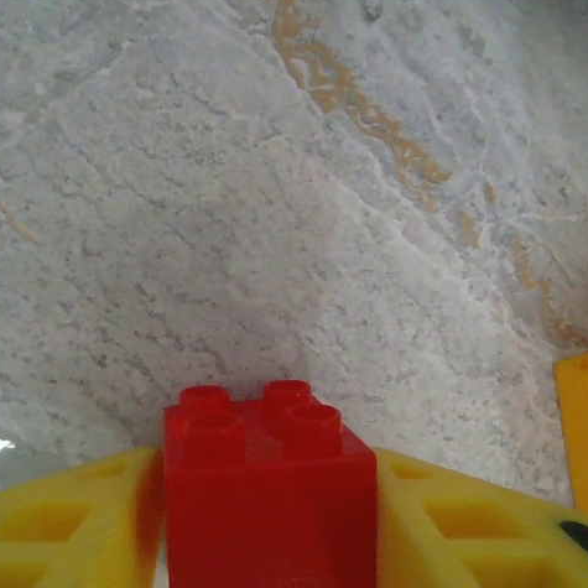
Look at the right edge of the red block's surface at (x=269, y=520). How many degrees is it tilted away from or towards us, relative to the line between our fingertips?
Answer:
10 degrees away from us
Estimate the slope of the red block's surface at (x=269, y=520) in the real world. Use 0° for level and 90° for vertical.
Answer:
2 degrees
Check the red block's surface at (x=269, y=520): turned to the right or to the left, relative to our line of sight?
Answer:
To the right
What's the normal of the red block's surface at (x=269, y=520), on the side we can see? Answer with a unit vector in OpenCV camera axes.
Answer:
x=0.24, y=0.06, z=-0.97
